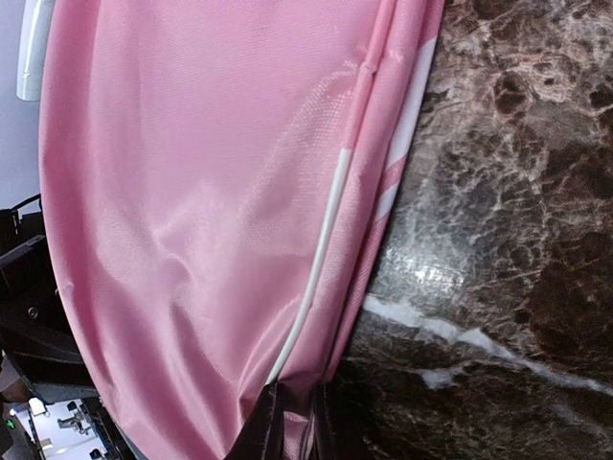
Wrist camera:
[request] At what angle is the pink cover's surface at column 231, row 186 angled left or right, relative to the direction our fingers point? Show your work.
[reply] Normal (right, down, forward): [-0.51, 0.18, -0.84]
Fingers: [-0.02, -0.43, 0.90]
Result: left by 32°
